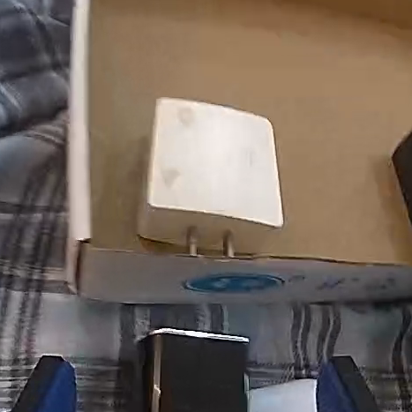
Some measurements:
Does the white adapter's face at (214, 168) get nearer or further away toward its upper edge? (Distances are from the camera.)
Further away.

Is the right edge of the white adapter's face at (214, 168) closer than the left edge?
No.

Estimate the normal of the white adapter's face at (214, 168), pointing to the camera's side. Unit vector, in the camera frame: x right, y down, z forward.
x=0.28, y=-0.53, z=-0.80

